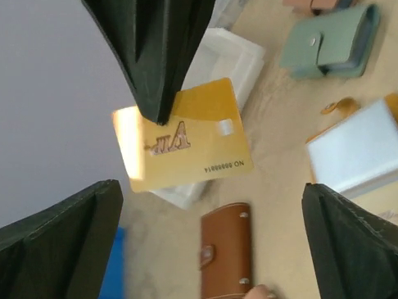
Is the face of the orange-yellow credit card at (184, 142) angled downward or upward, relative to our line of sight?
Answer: down
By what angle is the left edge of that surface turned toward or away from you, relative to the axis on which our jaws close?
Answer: 9° away
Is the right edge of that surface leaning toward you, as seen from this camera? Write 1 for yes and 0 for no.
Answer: 1
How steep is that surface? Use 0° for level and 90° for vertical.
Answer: 54°
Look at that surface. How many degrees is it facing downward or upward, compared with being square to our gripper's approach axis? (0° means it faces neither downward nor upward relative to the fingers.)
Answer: 42° up
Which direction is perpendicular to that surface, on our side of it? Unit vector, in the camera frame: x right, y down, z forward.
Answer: [-0.24, 0.16, -0.96]
